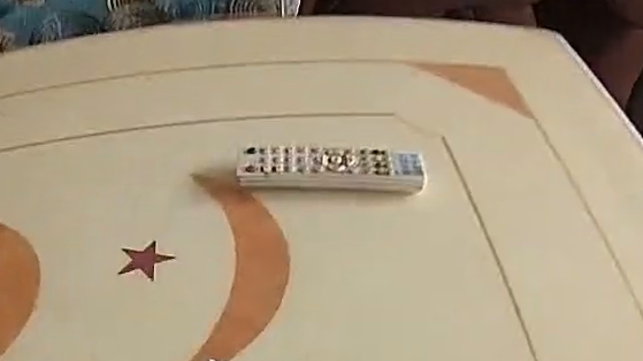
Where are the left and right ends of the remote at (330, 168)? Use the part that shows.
(235, 166) and (426, 175)
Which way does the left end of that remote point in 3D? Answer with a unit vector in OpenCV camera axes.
[-1.00, -0.04, -0.05]
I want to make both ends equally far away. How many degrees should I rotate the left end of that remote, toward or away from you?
turn it 3 deg away from me
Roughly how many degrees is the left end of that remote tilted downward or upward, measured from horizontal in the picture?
3 deg up
